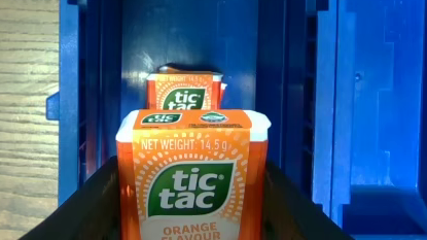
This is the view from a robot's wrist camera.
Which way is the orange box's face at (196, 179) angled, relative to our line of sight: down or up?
Down
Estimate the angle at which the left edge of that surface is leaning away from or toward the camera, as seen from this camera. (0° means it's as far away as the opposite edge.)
Toward the camera by 5°
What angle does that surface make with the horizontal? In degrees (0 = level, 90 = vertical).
13°
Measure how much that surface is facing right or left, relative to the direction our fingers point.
Right by 6°
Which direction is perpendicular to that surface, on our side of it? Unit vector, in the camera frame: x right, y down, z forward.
[0.12, 0.40, -0.91]
